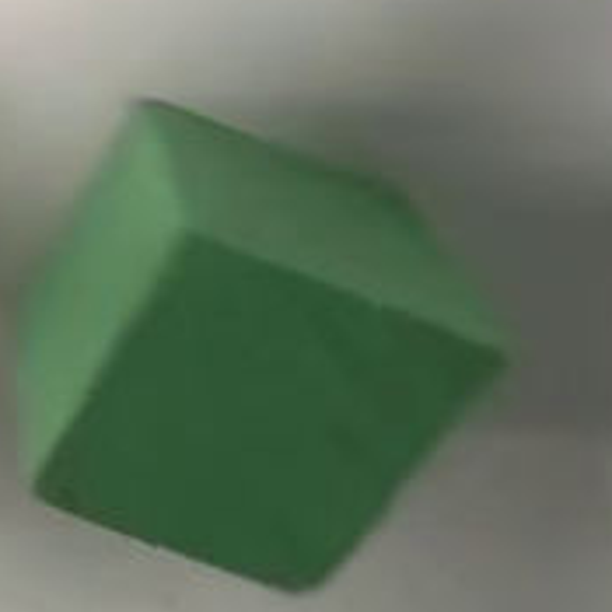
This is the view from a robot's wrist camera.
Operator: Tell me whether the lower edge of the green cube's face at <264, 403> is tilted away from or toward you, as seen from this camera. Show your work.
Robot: Normal (right, down, forward): [0.21, 0.45, -0.86]
Result: Away
